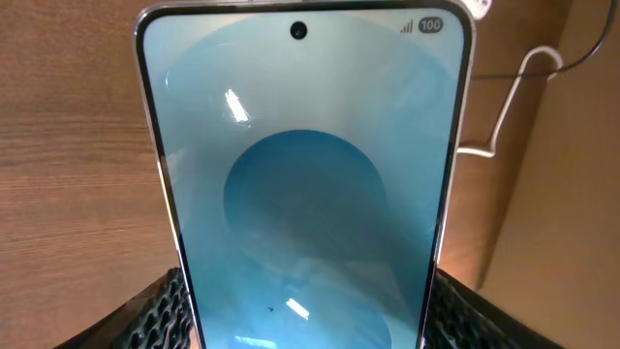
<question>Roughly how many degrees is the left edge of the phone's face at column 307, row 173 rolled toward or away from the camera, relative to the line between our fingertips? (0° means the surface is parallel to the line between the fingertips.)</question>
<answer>0 degrees</answer>
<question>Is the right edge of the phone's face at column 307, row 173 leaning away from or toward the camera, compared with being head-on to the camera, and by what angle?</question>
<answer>toward the camera by 1 degree</answer>
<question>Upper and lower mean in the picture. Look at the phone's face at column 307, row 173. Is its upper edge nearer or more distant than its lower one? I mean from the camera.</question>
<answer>nearer</answer>
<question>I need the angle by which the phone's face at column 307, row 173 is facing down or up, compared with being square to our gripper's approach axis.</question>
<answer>up by 5 degrees</answer>
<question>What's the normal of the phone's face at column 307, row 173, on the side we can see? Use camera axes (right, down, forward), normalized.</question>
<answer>[-0.01, 0.36, -0.93]</answer>
